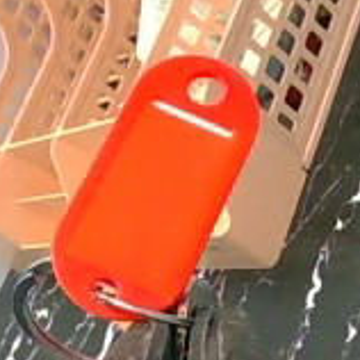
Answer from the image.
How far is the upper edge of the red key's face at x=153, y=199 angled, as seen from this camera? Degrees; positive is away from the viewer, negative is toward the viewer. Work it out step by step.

Normal (right, down, forward): (0.01, -0.38, -0.93)
Result: 21

